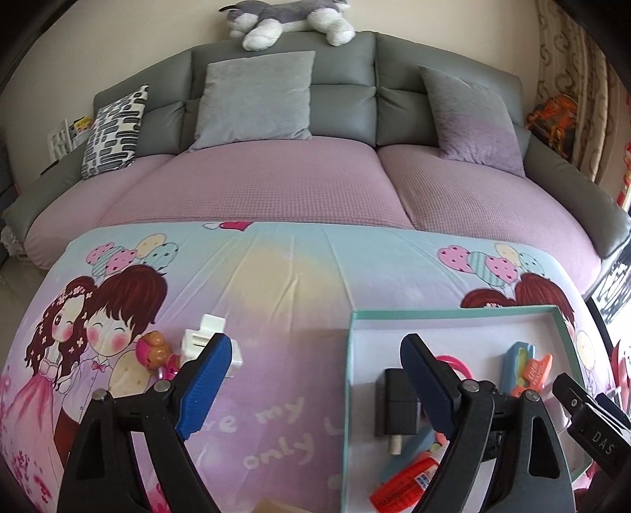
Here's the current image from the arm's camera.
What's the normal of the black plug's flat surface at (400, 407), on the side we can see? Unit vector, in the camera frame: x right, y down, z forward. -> x=-0.05, y=-0.65, z=-0.76
